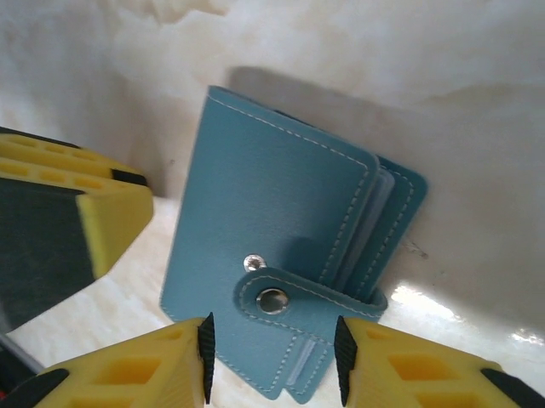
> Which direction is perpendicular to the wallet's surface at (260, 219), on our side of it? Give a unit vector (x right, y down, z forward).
[-0.50, 0.21, -0.84]
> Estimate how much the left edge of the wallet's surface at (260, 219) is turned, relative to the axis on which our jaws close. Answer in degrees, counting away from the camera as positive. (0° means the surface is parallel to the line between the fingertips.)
30
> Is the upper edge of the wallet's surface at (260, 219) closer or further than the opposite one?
Closer.
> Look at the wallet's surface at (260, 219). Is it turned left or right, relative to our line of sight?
Left.
